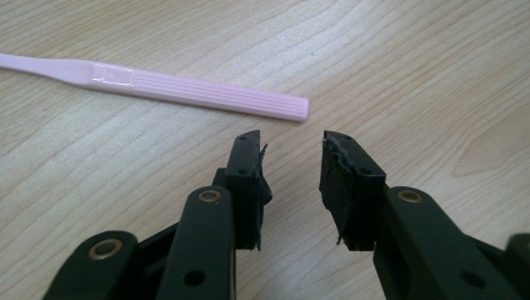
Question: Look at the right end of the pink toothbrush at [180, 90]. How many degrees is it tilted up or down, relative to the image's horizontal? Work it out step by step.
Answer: Ends: right [308, 111]; left [0, 60]
Result: 9° down

